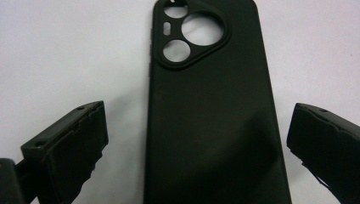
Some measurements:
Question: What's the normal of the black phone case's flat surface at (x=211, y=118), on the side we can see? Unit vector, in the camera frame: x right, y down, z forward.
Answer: (-0.01, -0.30, -0.95)

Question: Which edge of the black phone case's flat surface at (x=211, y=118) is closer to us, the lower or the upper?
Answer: lower

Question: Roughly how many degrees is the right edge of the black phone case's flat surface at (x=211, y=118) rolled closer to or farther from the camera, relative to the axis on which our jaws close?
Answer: closer by 1°

